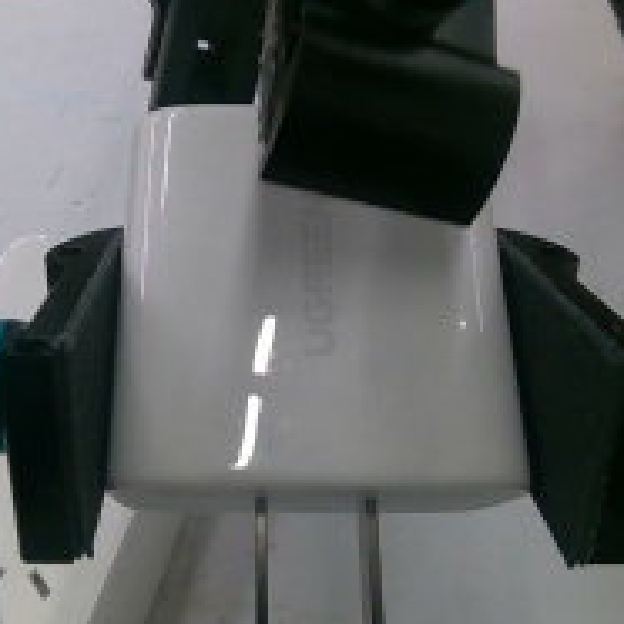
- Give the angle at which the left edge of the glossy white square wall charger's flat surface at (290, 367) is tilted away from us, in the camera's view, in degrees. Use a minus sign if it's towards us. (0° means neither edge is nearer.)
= -1
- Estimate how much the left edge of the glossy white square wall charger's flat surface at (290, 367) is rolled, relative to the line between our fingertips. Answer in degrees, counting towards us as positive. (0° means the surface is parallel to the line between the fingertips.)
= -3
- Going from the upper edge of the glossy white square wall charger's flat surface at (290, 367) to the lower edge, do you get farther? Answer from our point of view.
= no
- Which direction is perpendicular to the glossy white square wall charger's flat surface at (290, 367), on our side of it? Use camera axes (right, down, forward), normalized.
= x=0.04, y=-0.23, z=-0.97
